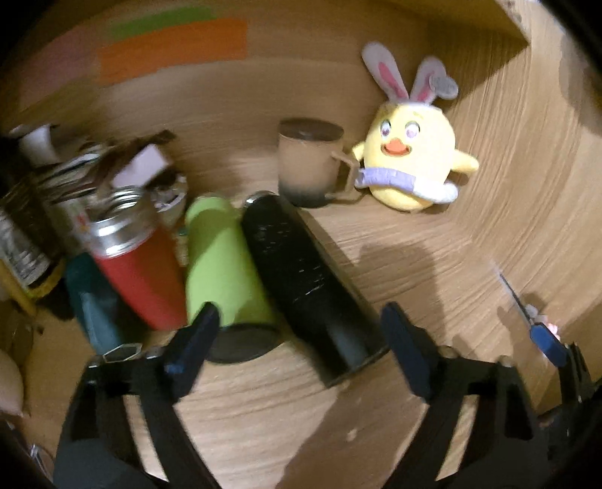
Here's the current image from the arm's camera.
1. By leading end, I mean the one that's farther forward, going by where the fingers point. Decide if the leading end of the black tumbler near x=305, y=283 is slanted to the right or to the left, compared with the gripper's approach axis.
To the left.
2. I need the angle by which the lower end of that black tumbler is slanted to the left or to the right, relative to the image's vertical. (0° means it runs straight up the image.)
31° to the right.
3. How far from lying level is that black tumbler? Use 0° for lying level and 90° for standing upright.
1°.
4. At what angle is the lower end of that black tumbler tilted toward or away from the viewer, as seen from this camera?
37° toward the viewer.
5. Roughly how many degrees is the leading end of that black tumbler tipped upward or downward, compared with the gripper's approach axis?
31° upward.
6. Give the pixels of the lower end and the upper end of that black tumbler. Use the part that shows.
x=358, y=371 and x=253, y=194
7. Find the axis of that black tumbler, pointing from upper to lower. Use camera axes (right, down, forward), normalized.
(0.43, 0.66, -0.62)
